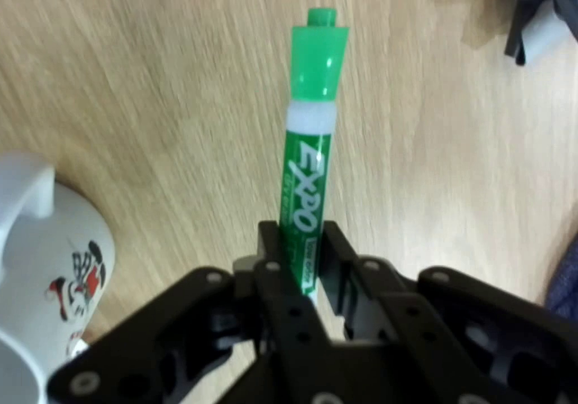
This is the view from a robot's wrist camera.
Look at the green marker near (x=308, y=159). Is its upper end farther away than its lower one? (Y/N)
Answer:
N
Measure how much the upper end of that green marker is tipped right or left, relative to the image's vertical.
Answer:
right by 6 degrees
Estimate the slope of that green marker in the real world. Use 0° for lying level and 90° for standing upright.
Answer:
9 degrees
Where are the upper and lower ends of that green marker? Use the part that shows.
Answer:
(x=324, y=8) and (x=292, y=297)
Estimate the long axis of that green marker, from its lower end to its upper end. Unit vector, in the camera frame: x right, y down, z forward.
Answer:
x=0.09, y=-0.93, z=-0.35
